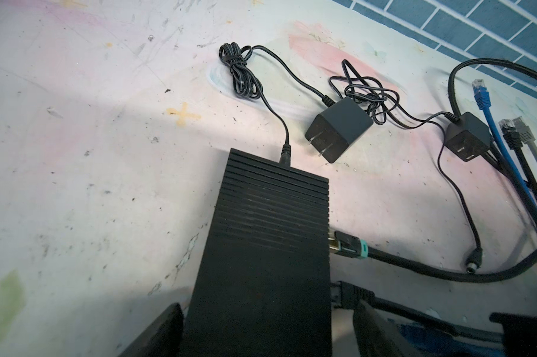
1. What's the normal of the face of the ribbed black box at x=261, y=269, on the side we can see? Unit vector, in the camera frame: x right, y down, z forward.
x=0.31, y=-0.50, z=-0.81
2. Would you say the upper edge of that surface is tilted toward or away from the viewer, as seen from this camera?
away from the viewer
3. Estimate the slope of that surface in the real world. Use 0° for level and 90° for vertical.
1 deg
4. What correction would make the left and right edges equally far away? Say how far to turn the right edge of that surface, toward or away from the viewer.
turn it toward the viewer by 16 deg
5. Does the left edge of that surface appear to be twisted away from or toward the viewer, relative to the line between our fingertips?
toward the viewer
